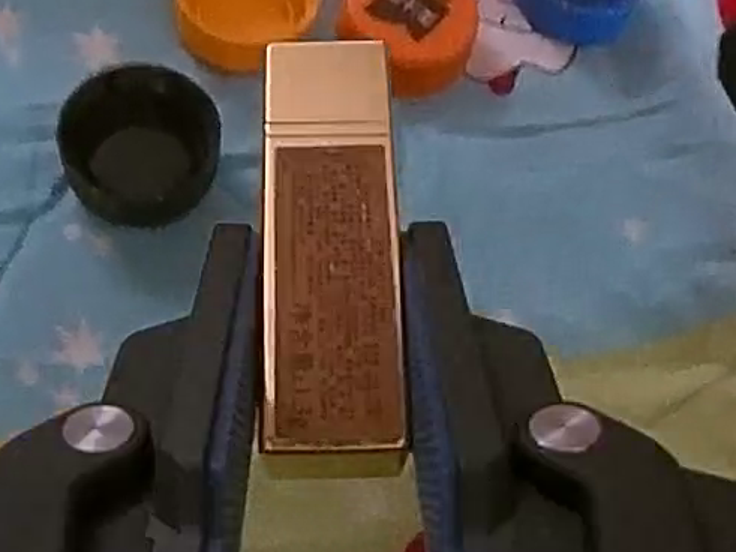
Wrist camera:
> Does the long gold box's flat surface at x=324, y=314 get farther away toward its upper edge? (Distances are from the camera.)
yes
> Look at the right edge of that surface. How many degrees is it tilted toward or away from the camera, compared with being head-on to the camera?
0°
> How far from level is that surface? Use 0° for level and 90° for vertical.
12°
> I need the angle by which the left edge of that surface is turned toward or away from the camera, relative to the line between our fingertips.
1° away from the camera
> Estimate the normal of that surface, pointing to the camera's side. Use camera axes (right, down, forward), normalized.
x=0.04, y=-0.31, z=-0.95
